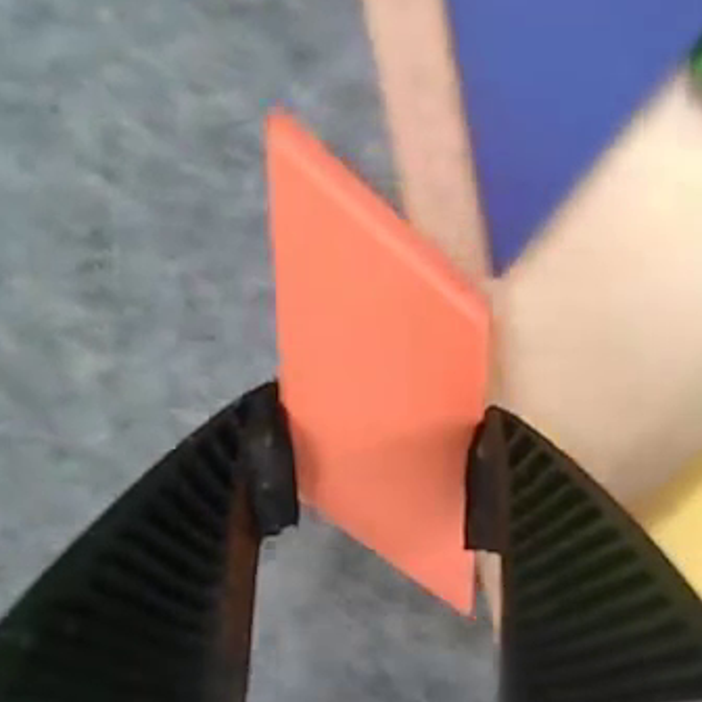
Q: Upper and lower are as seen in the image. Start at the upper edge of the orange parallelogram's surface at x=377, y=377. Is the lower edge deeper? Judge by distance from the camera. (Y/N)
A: Y
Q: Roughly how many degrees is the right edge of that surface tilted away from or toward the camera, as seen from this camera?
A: 20° toward
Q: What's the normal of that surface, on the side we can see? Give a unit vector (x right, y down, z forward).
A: x=-0.30, y=0.54, z=-0.79
